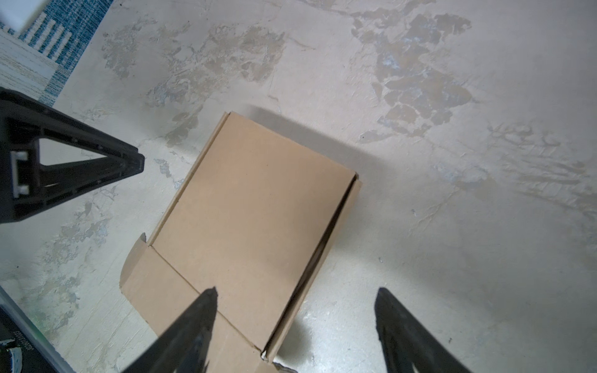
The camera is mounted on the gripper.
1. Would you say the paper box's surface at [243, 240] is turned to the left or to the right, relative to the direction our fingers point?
left
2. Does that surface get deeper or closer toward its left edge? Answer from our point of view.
deeper
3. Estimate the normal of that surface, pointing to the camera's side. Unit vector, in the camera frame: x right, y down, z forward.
(-0.24, -0.24, -0.94)
